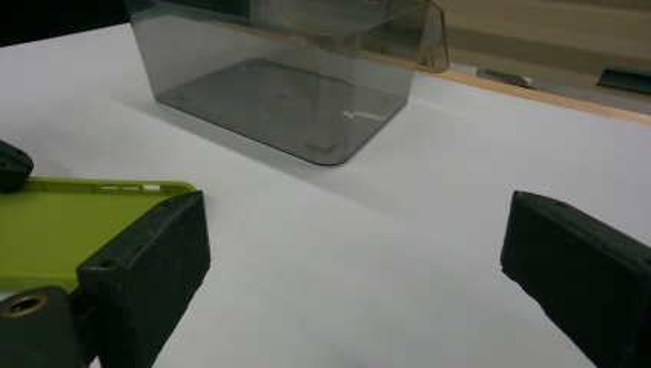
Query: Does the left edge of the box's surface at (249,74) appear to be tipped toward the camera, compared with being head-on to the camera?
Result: No
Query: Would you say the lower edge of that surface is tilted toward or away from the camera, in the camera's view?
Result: Away
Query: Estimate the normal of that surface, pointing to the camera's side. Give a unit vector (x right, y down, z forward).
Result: x=-0.52, y=0.53, z=-0.67
